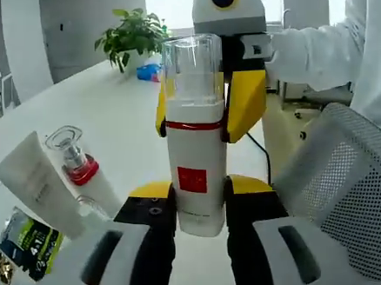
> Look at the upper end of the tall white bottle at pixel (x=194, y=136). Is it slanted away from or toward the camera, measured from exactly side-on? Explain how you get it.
Ends: upper (x=190, y=34); lower (x=200, y=236)
Axis, lower to upper (right, down, forward): x=-0.05, y=-0.93, z=-0.35
Result: toward the camera
